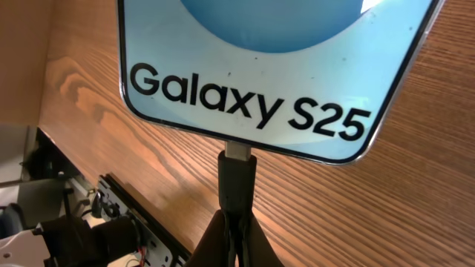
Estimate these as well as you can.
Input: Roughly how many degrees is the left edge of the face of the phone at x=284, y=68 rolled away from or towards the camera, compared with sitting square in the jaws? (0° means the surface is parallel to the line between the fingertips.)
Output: 14 deg away from the camera
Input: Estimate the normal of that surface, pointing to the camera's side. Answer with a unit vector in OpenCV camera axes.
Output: [-0.24, 0.38, -0.89]
